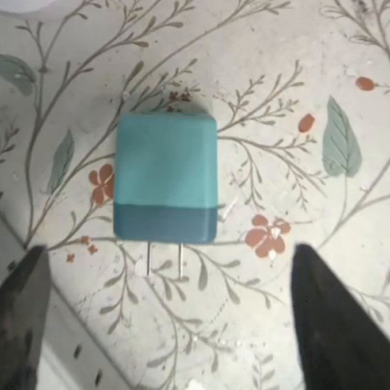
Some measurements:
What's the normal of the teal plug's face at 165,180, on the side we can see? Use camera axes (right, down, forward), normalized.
(0.02, 0.23, -0.97)
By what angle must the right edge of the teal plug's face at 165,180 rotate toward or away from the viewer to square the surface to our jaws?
turn it 3° away from the viewer
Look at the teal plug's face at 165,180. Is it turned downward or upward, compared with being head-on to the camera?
down
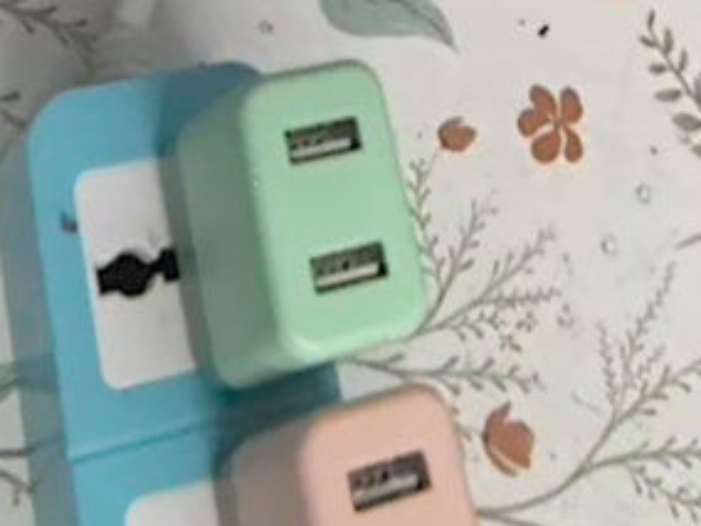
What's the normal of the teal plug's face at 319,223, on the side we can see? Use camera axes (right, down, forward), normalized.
(0.35, -0.11, -0.93)
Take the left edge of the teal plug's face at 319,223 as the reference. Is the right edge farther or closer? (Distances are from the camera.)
farther
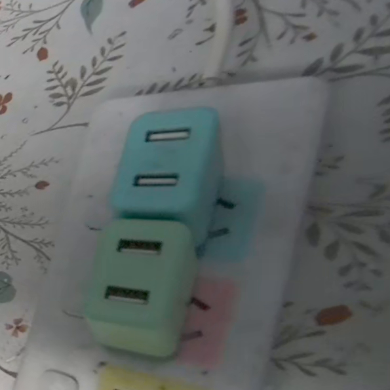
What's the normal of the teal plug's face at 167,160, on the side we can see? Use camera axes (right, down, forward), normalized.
(-0.07, -0.44, -0.90)
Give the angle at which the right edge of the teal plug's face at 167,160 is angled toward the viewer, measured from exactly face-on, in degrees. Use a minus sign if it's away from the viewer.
8
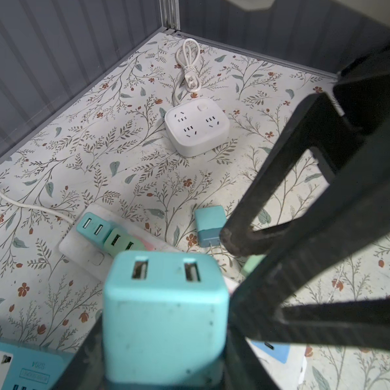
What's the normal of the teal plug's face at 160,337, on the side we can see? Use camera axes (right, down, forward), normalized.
(0.13, 0.18, -0.98)
